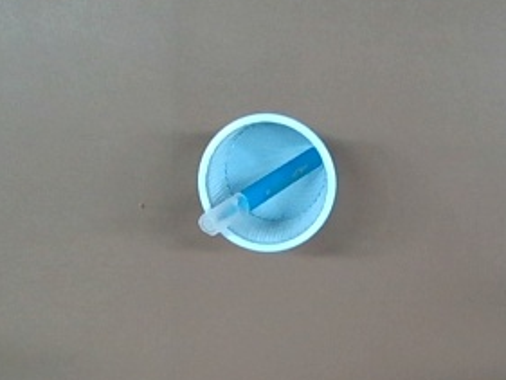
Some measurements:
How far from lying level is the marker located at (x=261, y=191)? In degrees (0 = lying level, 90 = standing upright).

51°.

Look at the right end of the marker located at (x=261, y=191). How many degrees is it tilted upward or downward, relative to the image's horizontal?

Upward by 32°.

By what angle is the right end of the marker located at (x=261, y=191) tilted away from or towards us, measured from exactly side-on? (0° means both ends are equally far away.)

Away from us by 45°.

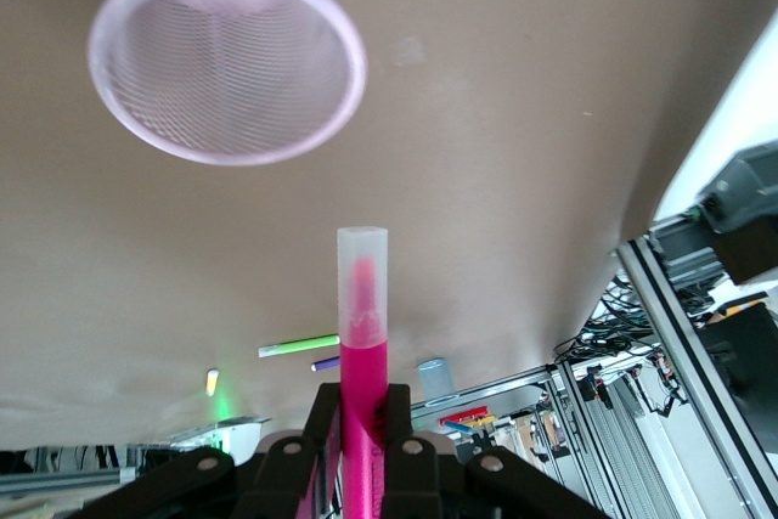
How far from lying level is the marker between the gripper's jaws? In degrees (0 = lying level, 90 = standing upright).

57°.

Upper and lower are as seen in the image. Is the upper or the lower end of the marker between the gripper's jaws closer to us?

The upper end.

